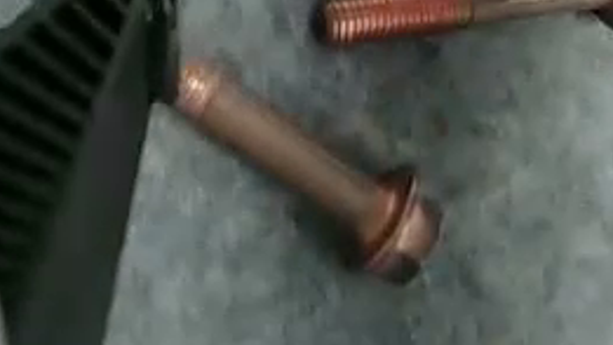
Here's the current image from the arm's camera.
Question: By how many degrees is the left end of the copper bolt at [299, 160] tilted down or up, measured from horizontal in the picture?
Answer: up by 33 deg

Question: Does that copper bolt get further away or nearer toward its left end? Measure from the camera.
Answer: nearer

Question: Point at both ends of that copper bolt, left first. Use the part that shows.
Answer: [174, 78] and [432, 247]

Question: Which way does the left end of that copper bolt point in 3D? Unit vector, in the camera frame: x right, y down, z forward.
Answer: [-0.84, -0.51, -0.20]

